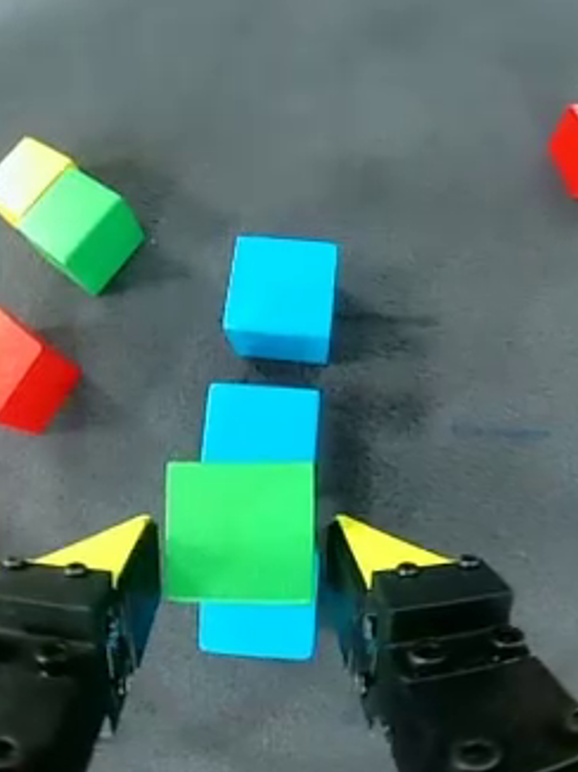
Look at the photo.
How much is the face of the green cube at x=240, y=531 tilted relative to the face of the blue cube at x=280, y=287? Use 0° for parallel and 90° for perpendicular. 3 degrees.
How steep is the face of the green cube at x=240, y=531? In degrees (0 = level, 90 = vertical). 2 degrees.
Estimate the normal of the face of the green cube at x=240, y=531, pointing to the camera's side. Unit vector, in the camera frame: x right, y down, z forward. [-0.03, -0.26, -0.97]
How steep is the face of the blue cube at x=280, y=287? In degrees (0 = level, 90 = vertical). 1 degree.
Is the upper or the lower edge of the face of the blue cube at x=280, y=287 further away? Upper.
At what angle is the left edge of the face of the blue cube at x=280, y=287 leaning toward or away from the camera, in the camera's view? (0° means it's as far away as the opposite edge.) Away by 4 degrees.
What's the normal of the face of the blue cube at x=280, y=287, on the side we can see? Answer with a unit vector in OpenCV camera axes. [-0.05, -0.20, -0.98]
